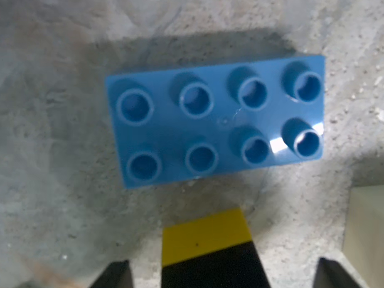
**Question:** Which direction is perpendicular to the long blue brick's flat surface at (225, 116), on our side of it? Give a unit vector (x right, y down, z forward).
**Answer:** (0.06, 0.36, -0.93)

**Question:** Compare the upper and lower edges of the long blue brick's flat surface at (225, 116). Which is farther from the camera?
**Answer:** Lower

